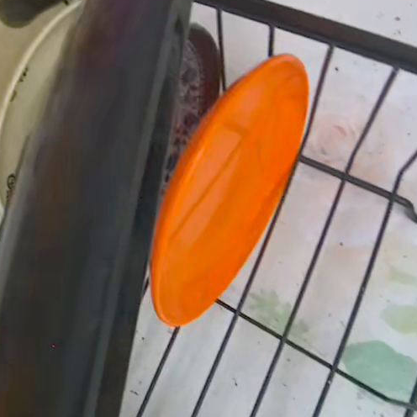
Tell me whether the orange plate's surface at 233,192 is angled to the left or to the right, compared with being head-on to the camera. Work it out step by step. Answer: Normal (right, down, forward): [0.83, 0.42, -0.37]
Result: right
